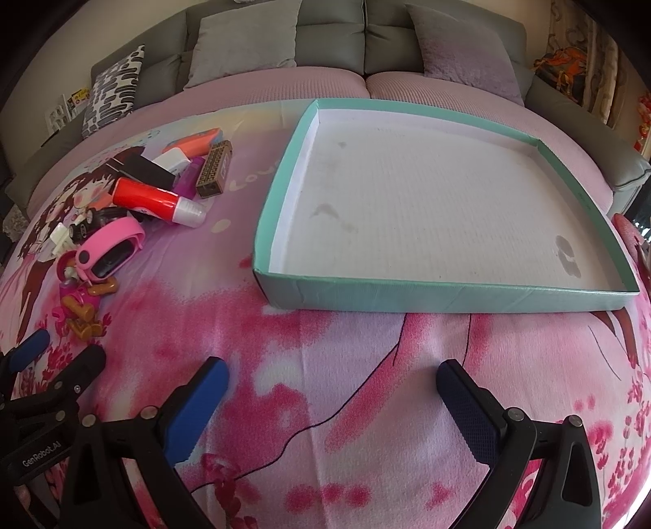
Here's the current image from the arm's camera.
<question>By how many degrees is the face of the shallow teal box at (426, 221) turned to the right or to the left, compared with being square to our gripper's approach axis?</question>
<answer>left by 4°</answer>
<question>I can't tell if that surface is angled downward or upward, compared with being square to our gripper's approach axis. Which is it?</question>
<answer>up</answer>
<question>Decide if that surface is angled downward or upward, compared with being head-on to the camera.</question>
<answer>up</answer>
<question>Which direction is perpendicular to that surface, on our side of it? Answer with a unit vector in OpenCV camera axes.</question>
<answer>x=-0.06, y=-0.58, z=-0.81</answer>
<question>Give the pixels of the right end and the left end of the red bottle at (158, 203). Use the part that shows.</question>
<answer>(204, 220) and (113, 188)</answer>
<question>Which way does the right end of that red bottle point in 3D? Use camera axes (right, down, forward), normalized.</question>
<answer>x=0.77, y=0.31, z=0.56</answer>
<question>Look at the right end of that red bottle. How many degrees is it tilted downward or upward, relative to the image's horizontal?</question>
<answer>down by 19°</answer>
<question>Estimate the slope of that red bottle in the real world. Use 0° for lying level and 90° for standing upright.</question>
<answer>41°</answer>
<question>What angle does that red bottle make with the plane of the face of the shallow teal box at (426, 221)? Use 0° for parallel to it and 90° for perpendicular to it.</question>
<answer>43°</answer>
